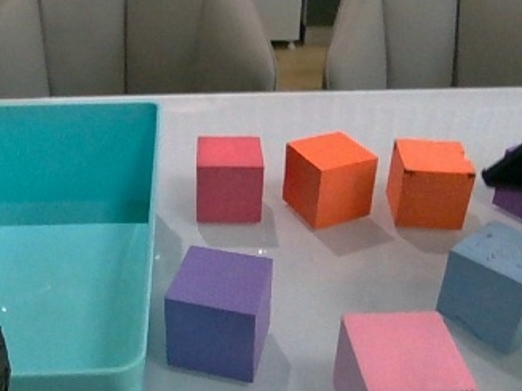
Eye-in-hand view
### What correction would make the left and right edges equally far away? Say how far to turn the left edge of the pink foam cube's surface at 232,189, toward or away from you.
turn it 3° away from me

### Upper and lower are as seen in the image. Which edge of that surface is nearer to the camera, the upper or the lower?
upper

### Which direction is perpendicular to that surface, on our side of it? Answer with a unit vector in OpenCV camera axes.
[0.08, 0.53, -0.84]

